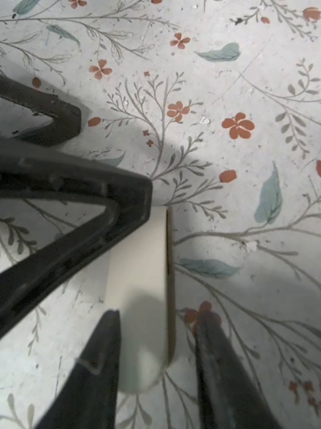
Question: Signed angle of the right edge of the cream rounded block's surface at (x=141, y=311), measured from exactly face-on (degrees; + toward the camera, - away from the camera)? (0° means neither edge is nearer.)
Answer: 3

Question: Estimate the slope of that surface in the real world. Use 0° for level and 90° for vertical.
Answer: 11 degrees.

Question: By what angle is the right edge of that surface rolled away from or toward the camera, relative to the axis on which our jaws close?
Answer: 1 degree toward.

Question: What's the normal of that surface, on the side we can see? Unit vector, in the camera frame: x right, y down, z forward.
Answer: [0.00, -0.39, -0.92]

